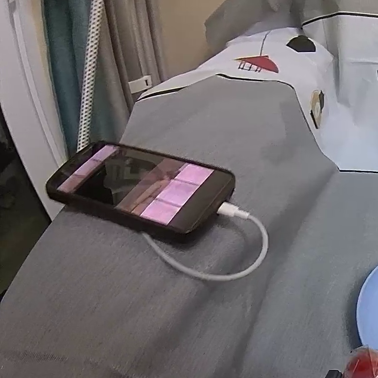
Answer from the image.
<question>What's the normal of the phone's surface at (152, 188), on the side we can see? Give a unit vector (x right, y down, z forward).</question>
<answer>(-0.08, -0.79, -0.61)</answer>
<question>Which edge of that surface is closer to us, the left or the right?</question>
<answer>Right</answer>
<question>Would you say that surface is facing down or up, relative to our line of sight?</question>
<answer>Up</answer>
